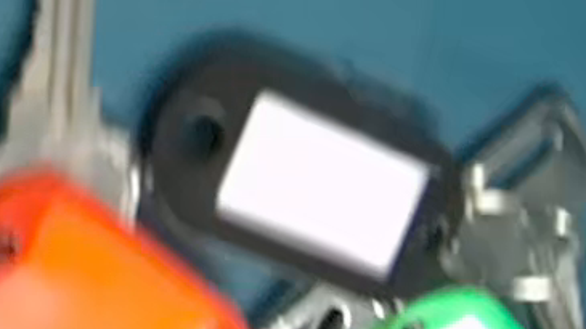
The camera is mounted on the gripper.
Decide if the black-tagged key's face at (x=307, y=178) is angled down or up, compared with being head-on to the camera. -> down
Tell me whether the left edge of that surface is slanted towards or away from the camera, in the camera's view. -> towards
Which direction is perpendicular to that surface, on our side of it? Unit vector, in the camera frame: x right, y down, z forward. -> (0.57, 0.47, -0.68)
